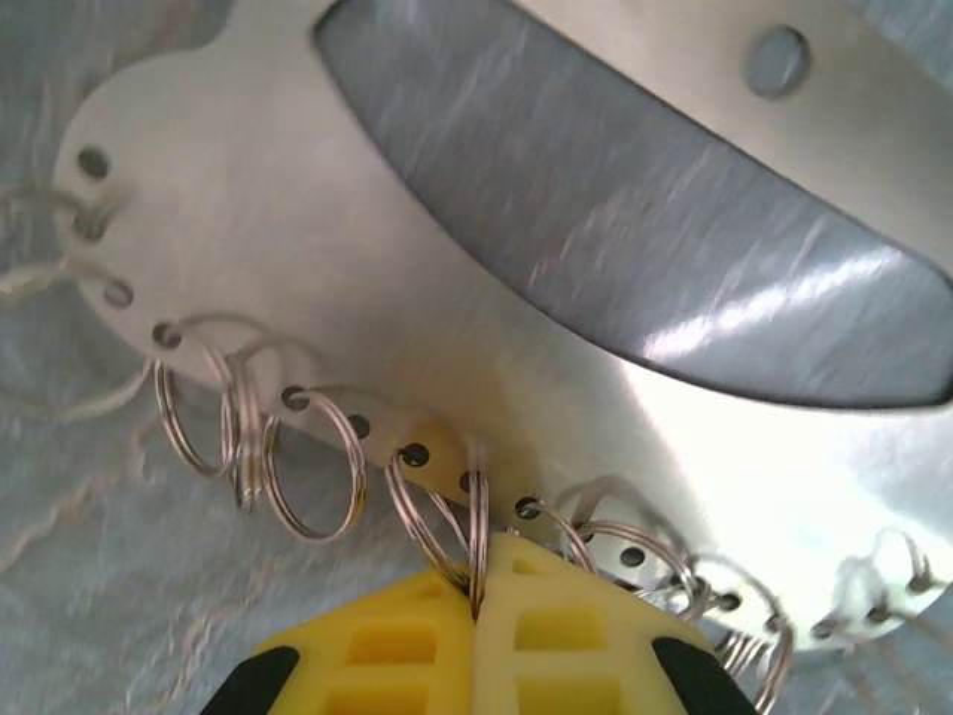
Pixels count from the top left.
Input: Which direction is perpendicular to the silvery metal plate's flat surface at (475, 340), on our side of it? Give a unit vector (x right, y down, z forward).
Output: x=-0.01, y=0.35, z=-0.94
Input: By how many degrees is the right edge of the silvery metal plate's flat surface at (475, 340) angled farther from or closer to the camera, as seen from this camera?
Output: 1 degree closer
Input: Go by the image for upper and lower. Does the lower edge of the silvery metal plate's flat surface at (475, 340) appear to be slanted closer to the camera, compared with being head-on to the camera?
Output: no
